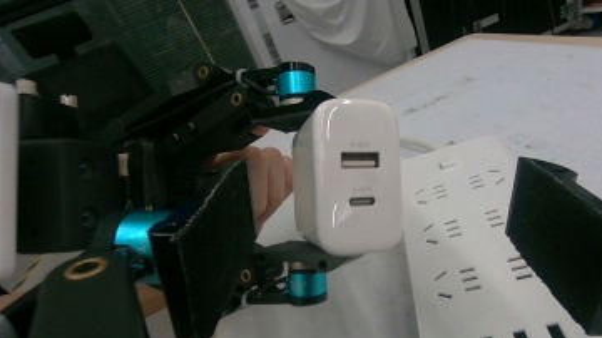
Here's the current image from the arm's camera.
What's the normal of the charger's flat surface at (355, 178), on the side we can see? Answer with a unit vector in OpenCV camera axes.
(0.11, -0.09, -0.99)

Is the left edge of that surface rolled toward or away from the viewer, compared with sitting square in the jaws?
Toward the viewer.

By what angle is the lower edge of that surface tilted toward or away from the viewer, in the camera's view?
4° toward the viewer.

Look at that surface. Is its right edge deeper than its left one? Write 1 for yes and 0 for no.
1

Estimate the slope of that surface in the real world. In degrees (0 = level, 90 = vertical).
64°.

